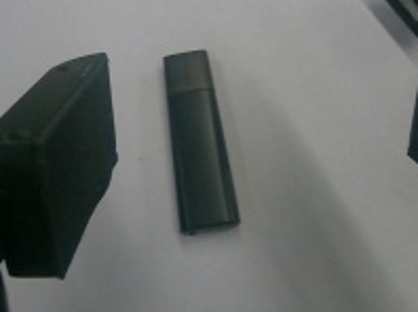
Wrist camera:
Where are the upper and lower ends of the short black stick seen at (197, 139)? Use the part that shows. (183, 52) and (211, 230)
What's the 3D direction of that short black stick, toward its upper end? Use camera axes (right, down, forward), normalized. (-0.16, -0.94, 0.29)
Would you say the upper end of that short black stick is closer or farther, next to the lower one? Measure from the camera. Farther
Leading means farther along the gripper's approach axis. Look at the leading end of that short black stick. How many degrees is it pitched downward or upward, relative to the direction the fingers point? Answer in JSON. {"direction": "up", "degrees": 48}
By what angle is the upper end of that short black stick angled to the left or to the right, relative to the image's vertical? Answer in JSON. {"direction": "left", "degrees": 9}
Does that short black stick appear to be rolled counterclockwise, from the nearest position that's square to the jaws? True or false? True
